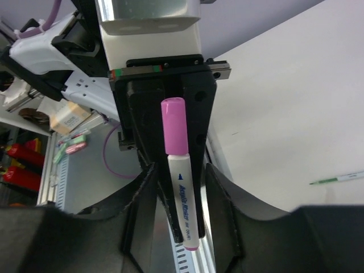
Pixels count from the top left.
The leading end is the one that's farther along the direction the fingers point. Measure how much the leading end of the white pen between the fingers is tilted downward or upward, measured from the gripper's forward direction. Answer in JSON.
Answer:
{"direction": "up", "degrees": 69}
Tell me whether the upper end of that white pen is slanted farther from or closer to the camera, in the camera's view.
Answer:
Closer.
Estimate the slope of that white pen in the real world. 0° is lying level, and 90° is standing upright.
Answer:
55 degrees.
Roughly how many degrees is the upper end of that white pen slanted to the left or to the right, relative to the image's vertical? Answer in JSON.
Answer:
{"direction": "left", "degrees": 8}
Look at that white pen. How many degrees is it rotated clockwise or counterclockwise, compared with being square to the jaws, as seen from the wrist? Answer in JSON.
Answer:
{"direction": "CCW", "degrees": 6}
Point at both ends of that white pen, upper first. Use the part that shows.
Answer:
(170,98) and (192,250)
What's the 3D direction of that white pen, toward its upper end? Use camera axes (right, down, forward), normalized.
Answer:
x=-0.11, y=-0.87, z=-0.48
